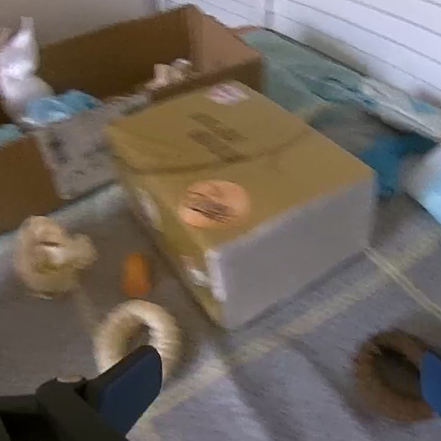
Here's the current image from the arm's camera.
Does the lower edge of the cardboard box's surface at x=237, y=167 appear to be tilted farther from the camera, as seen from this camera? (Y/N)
N
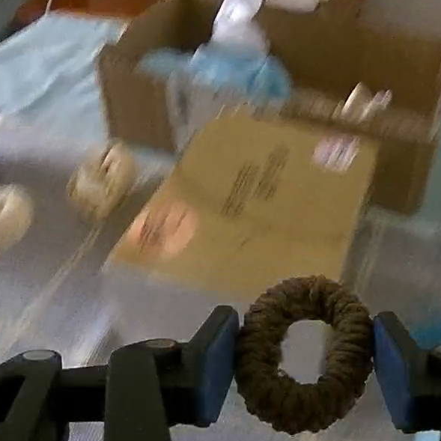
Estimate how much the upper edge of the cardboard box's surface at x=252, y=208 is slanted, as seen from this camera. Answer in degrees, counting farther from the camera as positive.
49
